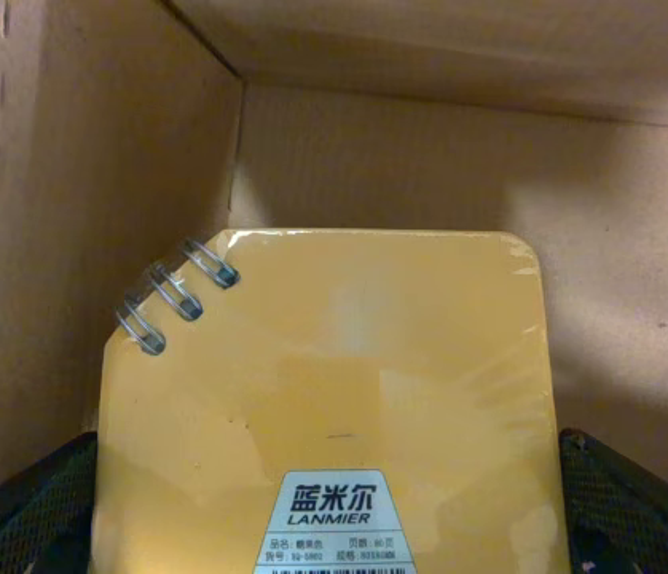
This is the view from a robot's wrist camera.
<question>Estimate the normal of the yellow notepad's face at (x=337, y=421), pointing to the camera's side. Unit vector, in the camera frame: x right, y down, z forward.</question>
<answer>[0.03, -0.24, -0.97]</answer>
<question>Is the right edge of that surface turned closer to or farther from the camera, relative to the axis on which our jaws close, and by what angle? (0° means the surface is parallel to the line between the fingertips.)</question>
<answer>farther by 1°</answer>
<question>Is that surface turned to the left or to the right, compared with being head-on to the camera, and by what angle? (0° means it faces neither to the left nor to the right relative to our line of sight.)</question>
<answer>right by 2°</answer>
